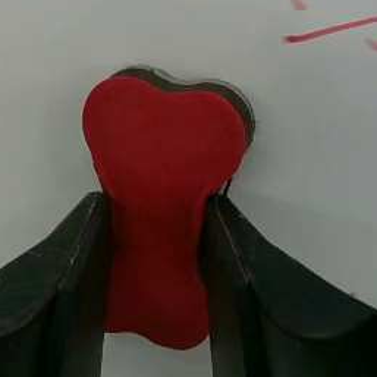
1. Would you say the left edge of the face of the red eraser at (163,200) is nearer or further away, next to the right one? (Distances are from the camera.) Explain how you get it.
Normal (right, down, forward): x=-0.10, y=0.29, z=-0.95
Result: Further away
